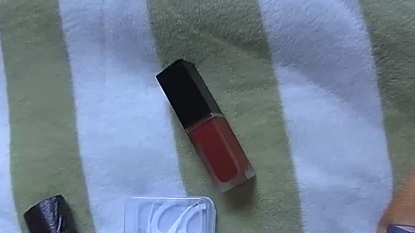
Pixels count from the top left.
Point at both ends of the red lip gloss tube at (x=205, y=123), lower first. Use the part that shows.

(x=236, y=185) and (x=172, y=63)

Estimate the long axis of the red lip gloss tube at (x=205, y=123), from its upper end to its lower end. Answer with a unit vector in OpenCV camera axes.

(0.46, 0.87, -0.16)

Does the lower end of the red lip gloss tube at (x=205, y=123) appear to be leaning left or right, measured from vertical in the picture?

right

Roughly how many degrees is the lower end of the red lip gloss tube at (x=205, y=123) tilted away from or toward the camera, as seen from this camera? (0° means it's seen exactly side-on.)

toward the camera by 8 degrees

